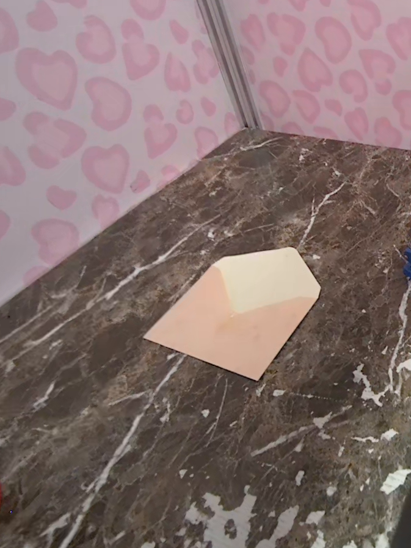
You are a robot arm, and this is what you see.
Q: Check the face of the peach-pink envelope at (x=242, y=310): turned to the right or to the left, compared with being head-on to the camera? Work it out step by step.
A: Normal (right, down, forward): (-0.37, -0.72, -0.59)
Result: left
